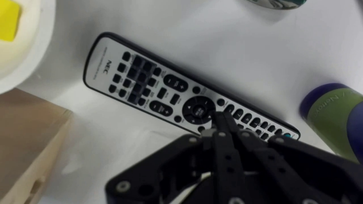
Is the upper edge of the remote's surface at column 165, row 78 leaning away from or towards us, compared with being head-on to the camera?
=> Towards
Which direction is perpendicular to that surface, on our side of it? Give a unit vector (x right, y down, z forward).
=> (0.03, 0.47, -0.88)
